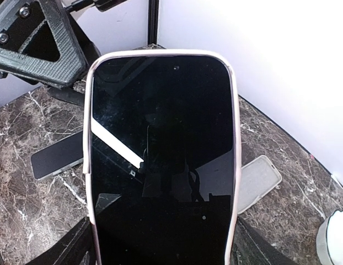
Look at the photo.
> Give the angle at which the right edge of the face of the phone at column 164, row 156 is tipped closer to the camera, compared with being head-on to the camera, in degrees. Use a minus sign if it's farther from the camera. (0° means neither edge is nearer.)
0
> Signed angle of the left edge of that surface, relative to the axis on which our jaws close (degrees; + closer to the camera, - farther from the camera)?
0
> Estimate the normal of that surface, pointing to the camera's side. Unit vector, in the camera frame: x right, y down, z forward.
[0.05, -0.05, -1.00]
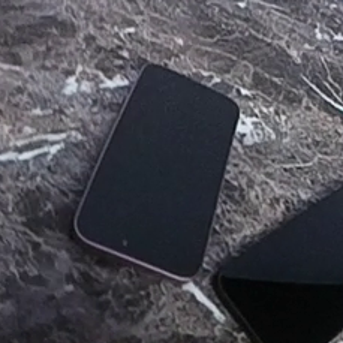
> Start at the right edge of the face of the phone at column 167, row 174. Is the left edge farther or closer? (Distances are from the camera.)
Closer
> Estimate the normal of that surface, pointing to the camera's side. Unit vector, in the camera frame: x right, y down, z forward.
[0.37, -0.56, -0.74]
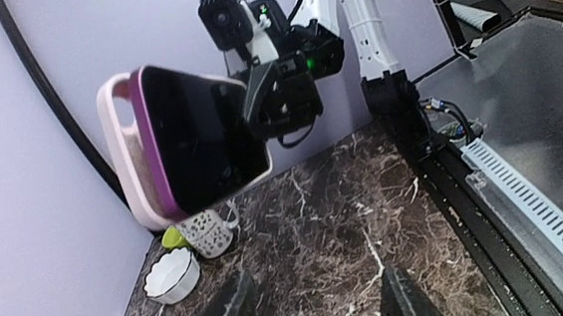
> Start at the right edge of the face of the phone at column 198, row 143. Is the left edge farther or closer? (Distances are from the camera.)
Closer
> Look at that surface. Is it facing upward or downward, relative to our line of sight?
Up
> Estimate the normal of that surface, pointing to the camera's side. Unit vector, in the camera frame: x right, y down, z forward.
[0.91, -0.31, -0.27]
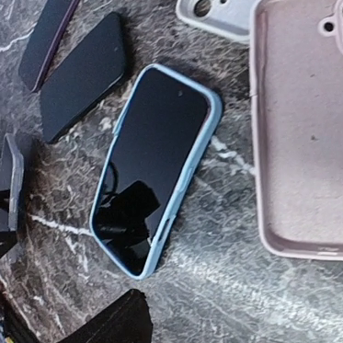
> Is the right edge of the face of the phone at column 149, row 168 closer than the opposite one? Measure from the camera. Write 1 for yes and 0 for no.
1
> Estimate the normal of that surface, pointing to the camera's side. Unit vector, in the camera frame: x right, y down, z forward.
[-0.65, 0.02, -0.76]
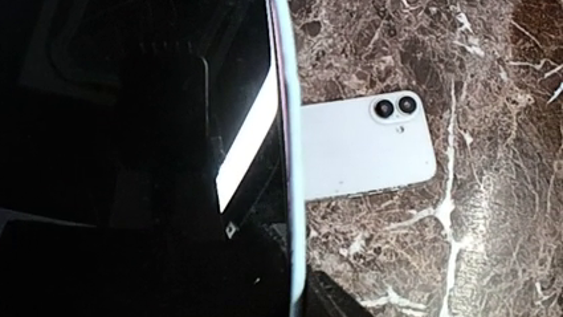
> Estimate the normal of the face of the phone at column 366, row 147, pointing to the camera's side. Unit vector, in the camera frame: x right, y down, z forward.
[-0.03, -0.33, -0.94]
